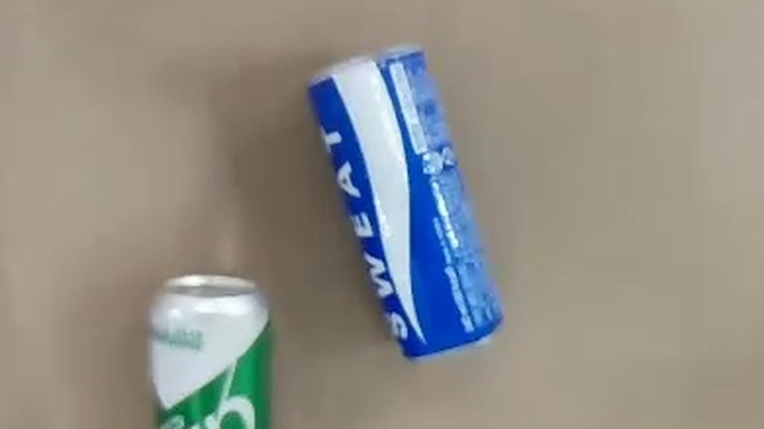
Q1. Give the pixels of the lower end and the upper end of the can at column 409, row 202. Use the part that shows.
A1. column 453, row 349 and column 366, row 55

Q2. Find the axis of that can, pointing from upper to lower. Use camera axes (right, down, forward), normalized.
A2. x=0.29, y=0.94, z=0.18

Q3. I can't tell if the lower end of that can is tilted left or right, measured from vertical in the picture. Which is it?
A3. right

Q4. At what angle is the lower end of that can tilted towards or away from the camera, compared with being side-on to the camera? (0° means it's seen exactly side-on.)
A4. 11° away

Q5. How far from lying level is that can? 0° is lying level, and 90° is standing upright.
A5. 0°

